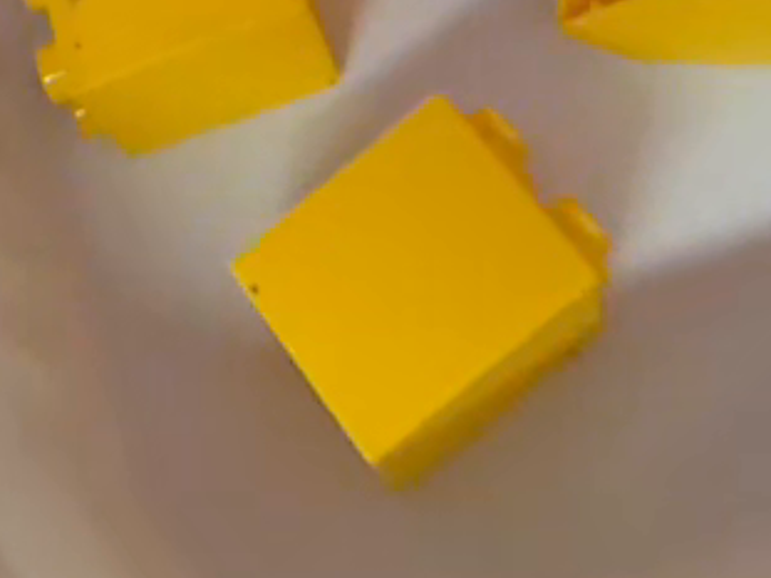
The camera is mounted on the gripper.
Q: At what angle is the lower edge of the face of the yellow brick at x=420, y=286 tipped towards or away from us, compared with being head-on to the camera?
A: 13° towards
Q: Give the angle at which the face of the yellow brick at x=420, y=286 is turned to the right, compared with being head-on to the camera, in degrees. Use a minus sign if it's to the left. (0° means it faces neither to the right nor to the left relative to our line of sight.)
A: -5
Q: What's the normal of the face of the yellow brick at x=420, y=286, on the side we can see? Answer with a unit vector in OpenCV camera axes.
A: x=-0.10, y=-0.22, z=-0.97
